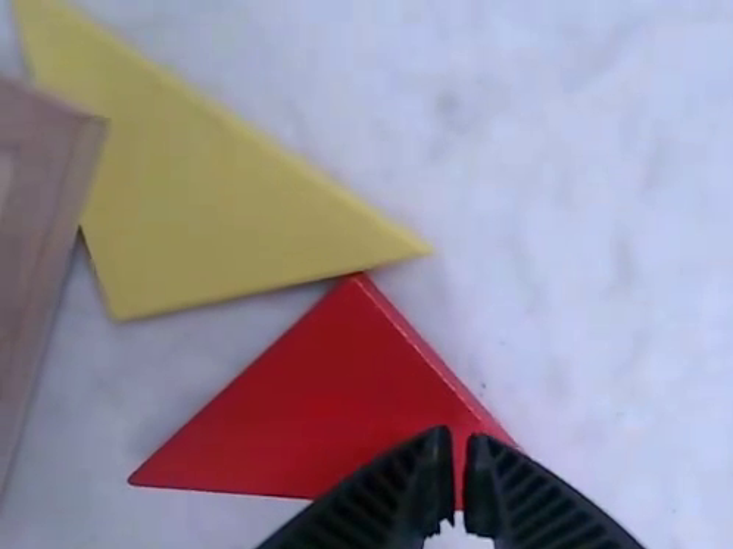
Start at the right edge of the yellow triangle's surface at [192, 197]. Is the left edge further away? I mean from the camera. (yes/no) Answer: Yes.
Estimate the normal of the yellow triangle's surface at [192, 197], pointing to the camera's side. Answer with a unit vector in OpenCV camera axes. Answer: x=-0.23, y=0.09, z=-0.97
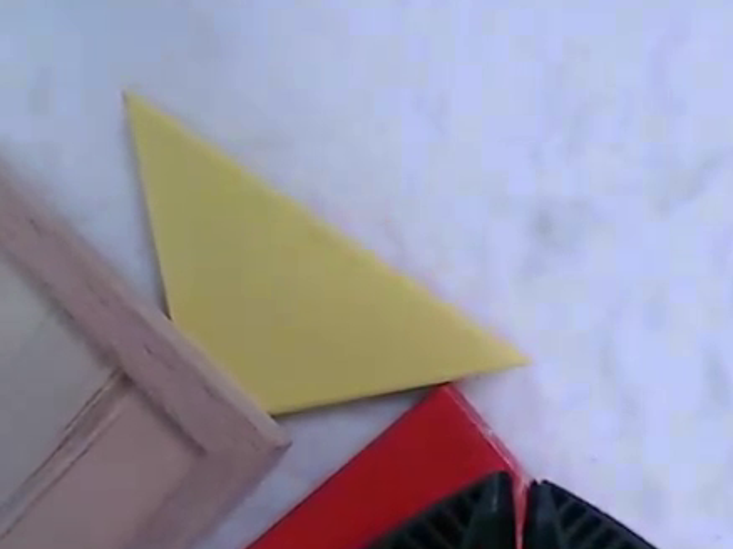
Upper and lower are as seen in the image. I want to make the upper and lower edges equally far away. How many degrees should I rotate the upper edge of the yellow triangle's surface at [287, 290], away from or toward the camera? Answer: Turn it toward the camera by 5°.
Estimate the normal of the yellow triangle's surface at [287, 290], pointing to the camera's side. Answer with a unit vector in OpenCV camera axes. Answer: x=-0.29, y=-0.11, z=-0.95
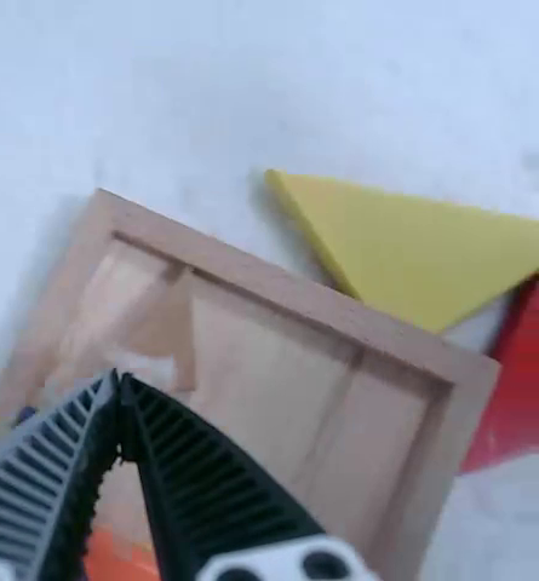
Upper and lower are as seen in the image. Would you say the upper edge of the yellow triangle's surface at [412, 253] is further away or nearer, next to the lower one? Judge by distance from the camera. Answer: Further away.
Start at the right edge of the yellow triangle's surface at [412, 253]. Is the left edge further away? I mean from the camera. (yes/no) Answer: No.
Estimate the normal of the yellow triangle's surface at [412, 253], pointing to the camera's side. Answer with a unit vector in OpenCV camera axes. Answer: x=0.14, y=-0.21, z=-0.97
